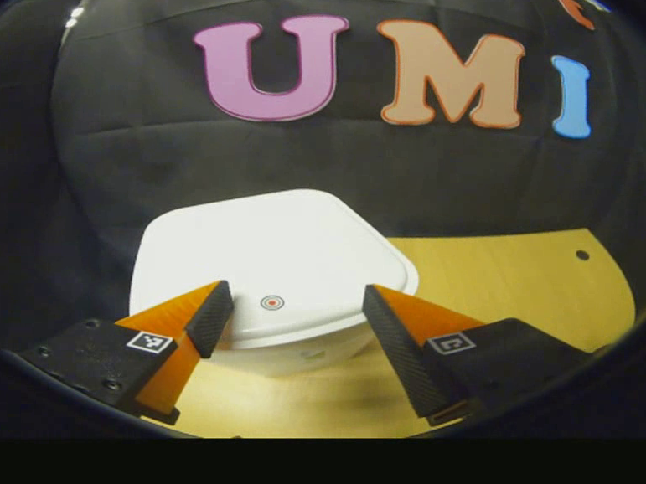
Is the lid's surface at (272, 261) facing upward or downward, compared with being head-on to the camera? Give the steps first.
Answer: Normal (right, down, forward): x=-0.03, y=-0.73, z=-0.68
Result: Up.
